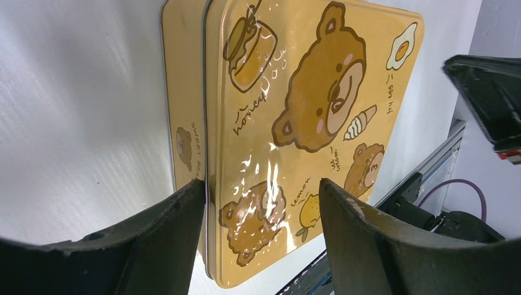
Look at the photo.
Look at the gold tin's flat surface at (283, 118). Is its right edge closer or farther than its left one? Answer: Farther.
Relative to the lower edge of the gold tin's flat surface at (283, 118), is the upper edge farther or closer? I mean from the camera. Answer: Closer.
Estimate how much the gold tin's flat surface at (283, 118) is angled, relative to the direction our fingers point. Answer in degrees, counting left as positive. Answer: -40
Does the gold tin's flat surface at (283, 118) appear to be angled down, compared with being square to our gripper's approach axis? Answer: No.
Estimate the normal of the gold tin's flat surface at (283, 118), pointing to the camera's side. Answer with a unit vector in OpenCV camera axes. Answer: (0.61, 0.39, -0.69)
